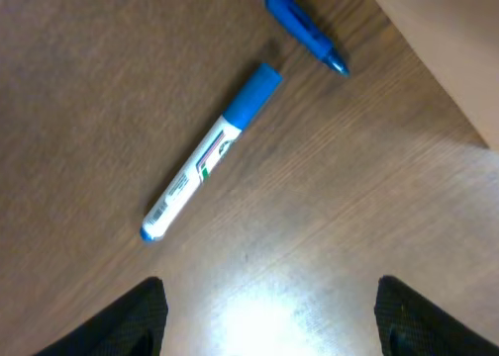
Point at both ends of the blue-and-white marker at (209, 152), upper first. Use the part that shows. (272, 68) and (143, 239)
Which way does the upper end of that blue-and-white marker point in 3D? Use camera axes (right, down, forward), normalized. x=0.60, y=-0.73, z=-0.33
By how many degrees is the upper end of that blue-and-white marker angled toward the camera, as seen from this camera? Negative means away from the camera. 23
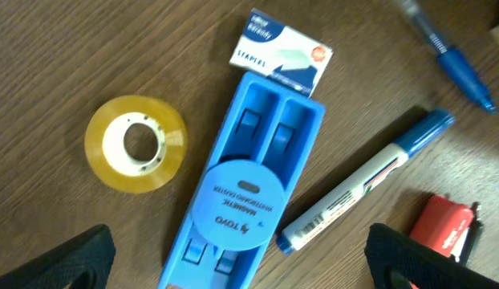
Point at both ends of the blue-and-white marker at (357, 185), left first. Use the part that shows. (279, 248) and (447, 112)
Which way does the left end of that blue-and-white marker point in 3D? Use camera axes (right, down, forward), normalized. x=-0.78, y=0.63, z=0.00
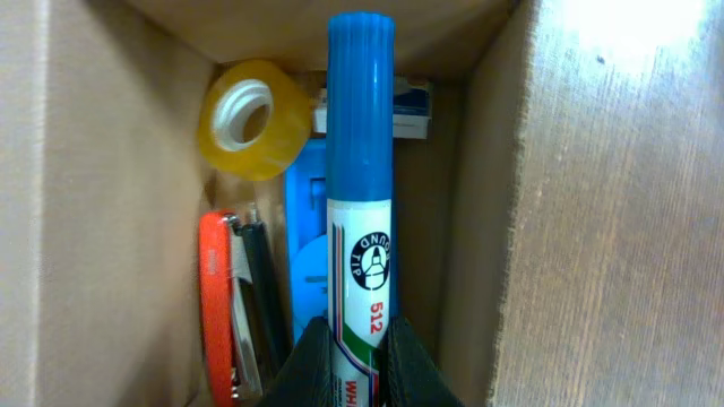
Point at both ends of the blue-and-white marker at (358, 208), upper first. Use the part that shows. (357, 12) and (358, 406)
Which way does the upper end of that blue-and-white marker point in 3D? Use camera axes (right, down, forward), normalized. x=0.00, y=-1.00, z=-0.07
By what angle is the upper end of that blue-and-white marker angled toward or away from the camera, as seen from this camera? 6° toward the camera.
